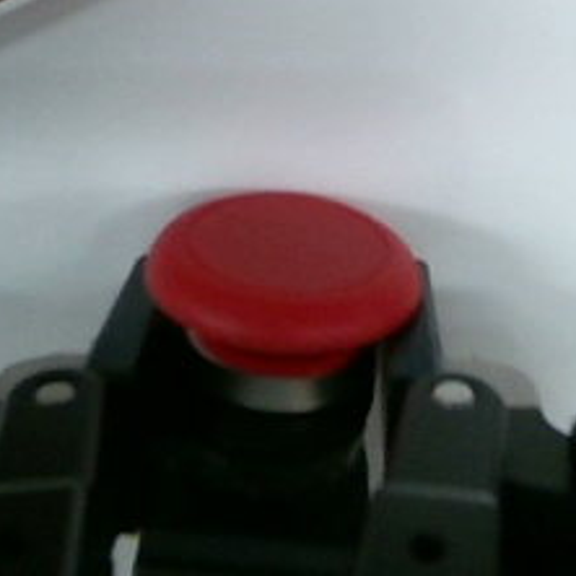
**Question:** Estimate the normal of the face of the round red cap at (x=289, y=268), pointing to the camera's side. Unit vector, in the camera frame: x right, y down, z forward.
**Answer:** x=0.08, y=-0.82, z=-0.57

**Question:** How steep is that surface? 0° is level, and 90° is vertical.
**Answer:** 81°

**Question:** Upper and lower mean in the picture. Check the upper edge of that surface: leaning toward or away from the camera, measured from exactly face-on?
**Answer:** away

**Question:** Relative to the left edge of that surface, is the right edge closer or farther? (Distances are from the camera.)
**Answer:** farther

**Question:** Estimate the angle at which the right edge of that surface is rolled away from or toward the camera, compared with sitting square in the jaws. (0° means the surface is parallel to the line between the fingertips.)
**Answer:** away by 7°

